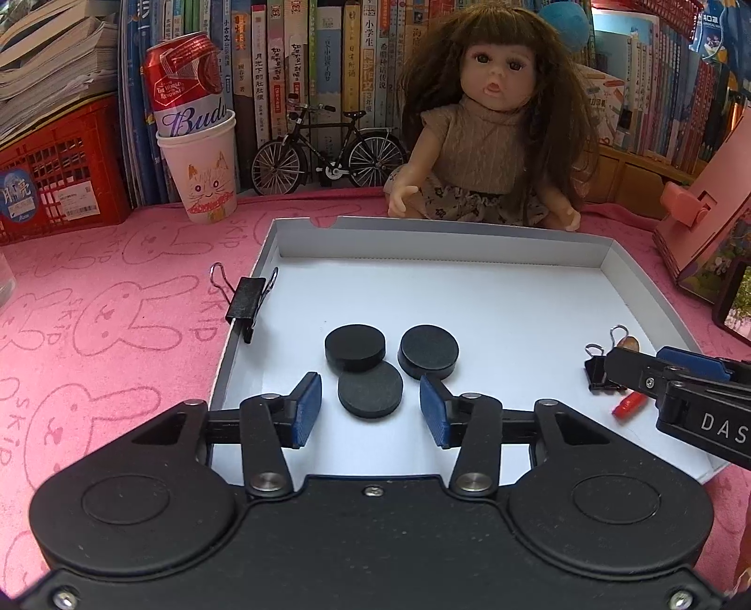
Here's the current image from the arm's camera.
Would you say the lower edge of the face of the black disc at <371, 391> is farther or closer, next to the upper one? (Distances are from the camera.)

Closer.

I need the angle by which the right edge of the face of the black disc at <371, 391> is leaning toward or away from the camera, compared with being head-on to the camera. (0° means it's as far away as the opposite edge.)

5 degrees away.

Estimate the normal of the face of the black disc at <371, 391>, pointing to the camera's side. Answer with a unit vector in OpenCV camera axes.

[0.09, -0.73, -0.68]

